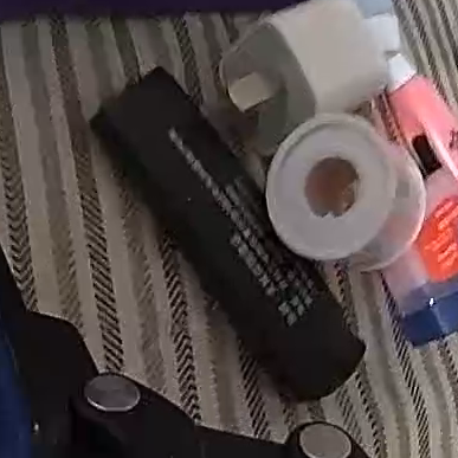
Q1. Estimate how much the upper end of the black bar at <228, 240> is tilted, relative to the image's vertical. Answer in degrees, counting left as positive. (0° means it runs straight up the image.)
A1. 34

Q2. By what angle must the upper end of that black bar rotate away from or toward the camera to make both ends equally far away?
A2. Turn it 7 deg away from the camera.

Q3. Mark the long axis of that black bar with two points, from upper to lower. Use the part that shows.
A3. <119, 88> and <327, 396>

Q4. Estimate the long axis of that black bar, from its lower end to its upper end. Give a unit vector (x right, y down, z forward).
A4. (-0.59, -0.80, -0.11)

